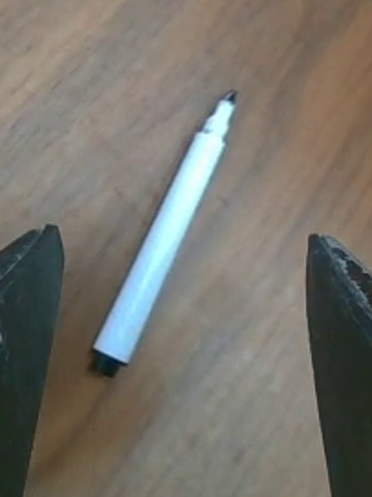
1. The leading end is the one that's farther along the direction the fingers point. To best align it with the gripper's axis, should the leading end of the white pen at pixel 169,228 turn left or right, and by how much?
turn it 25 deg left
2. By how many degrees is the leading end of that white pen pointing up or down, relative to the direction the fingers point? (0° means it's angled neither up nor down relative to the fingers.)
22 deg up
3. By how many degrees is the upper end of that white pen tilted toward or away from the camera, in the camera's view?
10 deg away from the camera
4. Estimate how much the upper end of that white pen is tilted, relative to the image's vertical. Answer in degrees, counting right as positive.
25
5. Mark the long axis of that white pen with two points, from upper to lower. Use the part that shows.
233,91 and 101,373
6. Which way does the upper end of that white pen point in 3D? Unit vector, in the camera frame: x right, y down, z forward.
(0.41, -0.90, 0.15)
